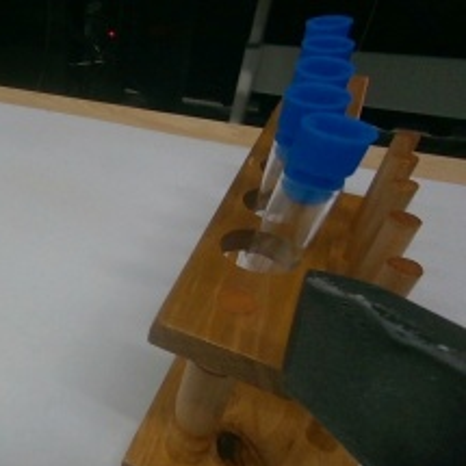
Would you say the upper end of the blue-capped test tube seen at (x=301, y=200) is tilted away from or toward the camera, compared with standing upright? Toward the camera
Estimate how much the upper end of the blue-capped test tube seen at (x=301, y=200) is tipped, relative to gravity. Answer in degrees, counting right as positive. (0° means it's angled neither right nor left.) 4
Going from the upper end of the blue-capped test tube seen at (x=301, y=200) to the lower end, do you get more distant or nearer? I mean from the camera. More distant
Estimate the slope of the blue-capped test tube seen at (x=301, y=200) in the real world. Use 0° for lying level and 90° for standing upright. 79 degrees
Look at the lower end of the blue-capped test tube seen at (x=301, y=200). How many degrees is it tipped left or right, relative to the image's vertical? 26 degrees left
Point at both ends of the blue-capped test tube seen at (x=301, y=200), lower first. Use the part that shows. (x=265, y=276) and (x=342, y=116)
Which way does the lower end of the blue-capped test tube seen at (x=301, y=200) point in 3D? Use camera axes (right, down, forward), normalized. x=-0.23, y=0.71, z=0.67
